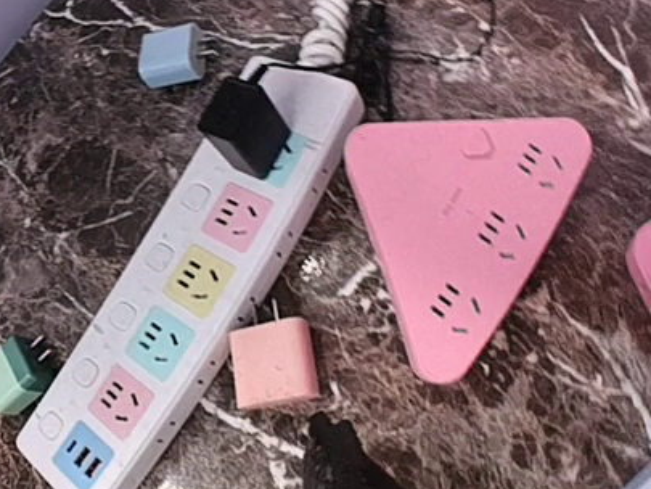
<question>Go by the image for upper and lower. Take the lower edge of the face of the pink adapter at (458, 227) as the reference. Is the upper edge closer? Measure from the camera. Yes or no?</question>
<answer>No.</answer>
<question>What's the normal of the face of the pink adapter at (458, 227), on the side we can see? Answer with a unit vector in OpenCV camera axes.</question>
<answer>[-0.07, -0.20, -0.98]</answer>
